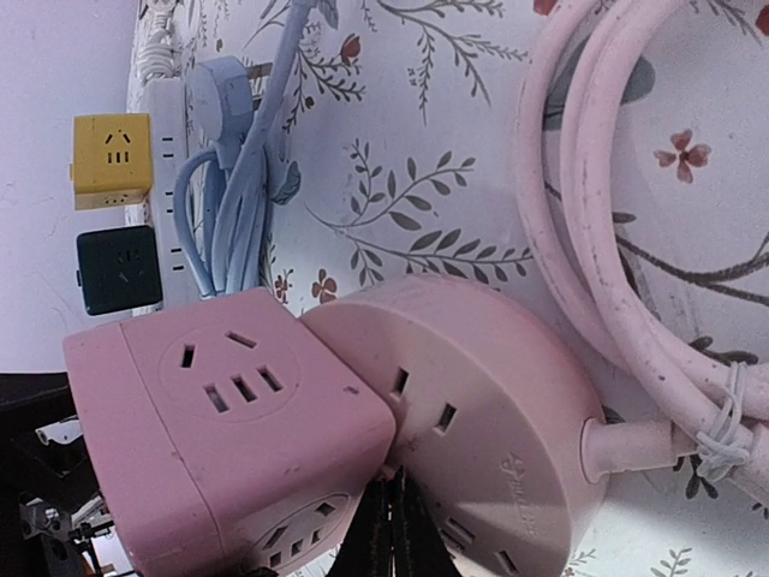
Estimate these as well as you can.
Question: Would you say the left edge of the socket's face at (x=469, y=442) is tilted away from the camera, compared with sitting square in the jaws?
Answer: Yes.

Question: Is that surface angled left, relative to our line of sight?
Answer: Yes.

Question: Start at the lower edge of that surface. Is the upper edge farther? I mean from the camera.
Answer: No.

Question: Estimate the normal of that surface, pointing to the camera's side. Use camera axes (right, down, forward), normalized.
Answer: [-0.65, 0.20, -0.73]

